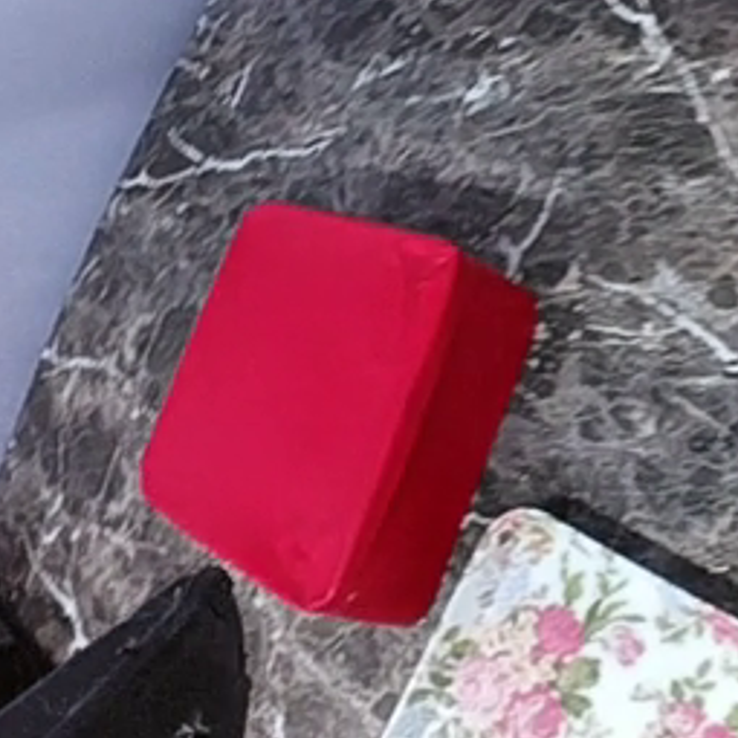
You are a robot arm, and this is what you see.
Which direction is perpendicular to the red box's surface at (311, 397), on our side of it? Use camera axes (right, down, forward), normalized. [-0.68, -0.31, -0.67]
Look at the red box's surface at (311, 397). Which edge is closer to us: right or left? The right edge
